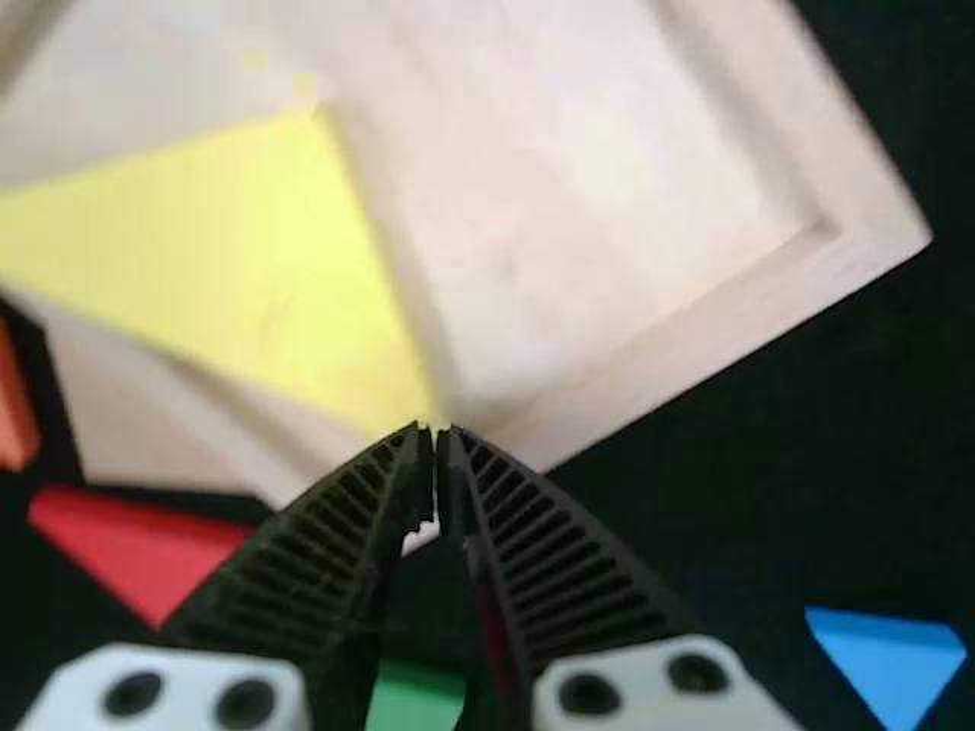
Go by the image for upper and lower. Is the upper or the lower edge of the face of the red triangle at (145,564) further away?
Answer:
Lower
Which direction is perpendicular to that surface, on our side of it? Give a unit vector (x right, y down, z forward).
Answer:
[-0.03, 0.52, -0.85]
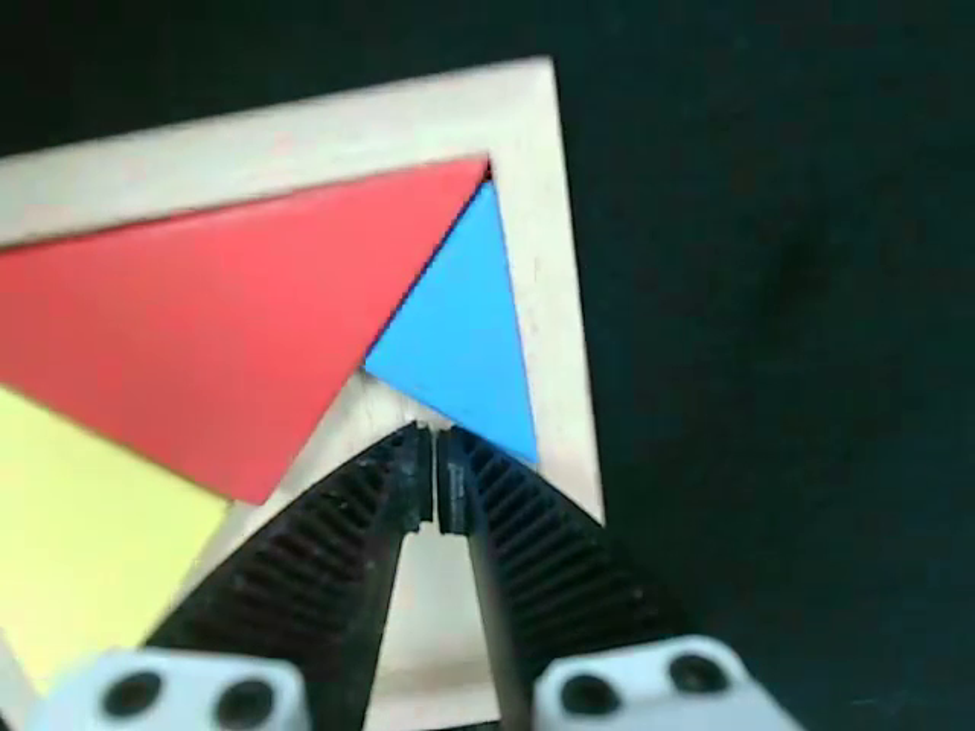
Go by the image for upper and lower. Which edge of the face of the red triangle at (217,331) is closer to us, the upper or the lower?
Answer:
Upper
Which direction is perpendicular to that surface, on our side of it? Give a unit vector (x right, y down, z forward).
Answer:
[0.13, 0.38, -0.91]
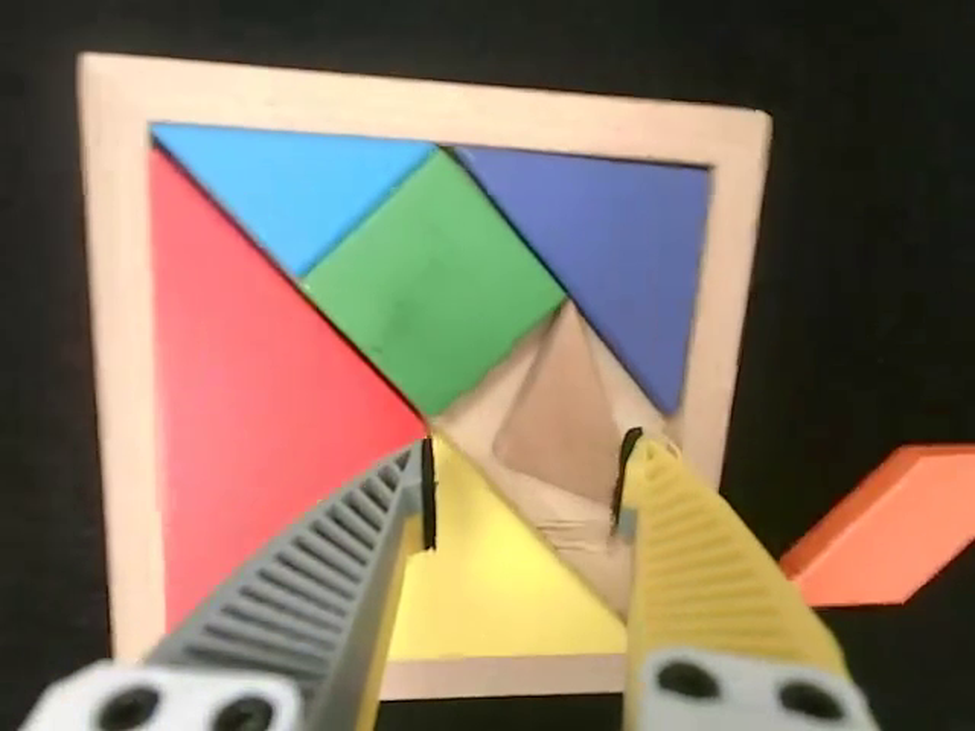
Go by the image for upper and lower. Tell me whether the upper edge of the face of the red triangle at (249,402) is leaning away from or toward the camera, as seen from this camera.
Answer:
Toward
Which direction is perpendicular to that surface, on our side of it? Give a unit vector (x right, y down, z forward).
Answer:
[0.14, 0.20, -0.97]
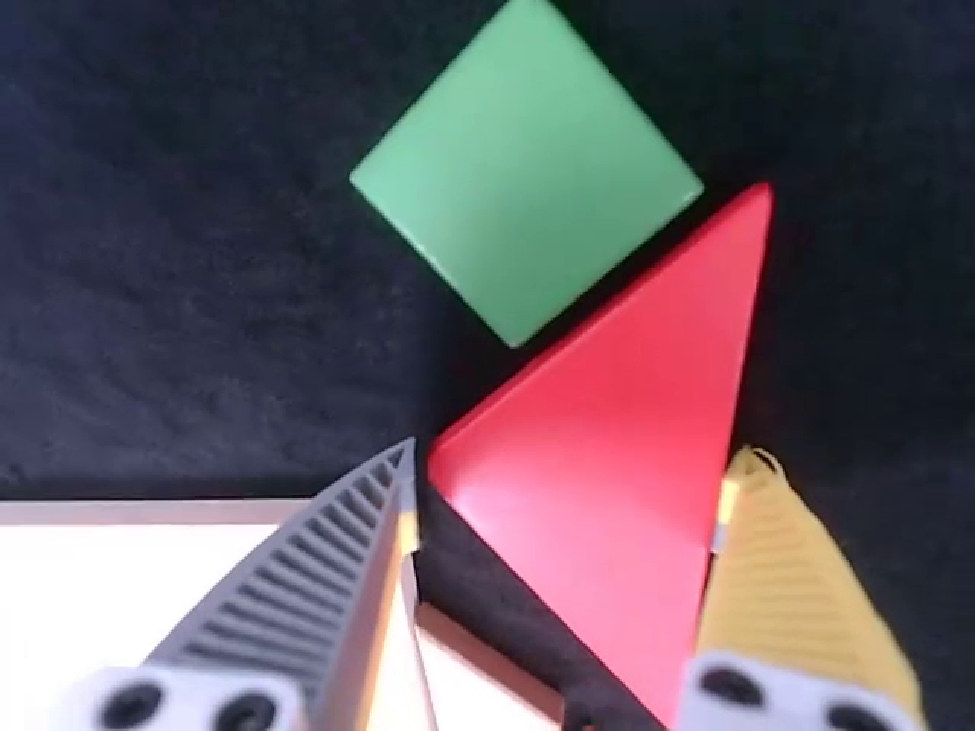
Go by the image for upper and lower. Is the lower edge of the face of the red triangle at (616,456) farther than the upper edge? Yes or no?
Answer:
Yes
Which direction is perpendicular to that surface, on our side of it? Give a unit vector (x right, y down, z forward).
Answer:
[-0.09, 0.39, -0.92]
